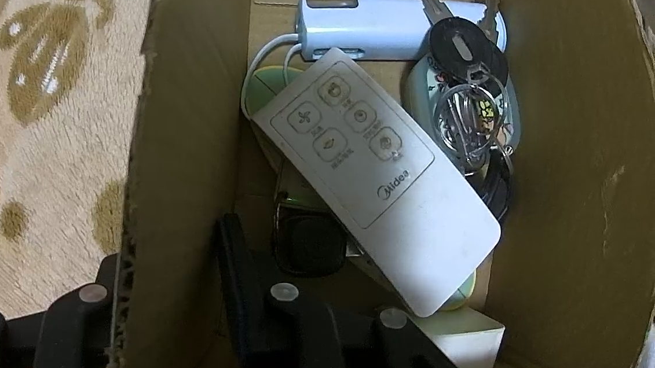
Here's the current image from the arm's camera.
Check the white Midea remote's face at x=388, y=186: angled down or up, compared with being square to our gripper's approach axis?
Up
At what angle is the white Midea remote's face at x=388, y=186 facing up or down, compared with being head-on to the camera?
Up by 8°
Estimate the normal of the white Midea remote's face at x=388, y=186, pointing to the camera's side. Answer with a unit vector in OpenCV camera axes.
x=0.02, y=-0.14, z=-0.99
